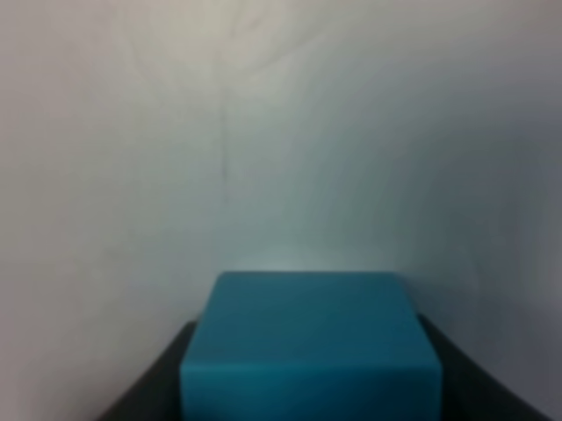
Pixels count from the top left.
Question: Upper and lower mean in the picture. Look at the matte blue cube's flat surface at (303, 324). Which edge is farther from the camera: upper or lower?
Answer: Upper

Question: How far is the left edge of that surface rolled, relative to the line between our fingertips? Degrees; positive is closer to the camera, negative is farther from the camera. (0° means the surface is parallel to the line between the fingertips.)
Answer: -1

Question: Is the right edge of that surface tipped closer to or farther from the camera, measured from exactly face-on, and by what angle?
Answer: Farther by 2 deg

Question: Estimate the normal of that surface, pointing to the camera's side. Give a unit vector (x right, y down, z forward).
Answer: x=0.00, y=-0.92, z=-0.38

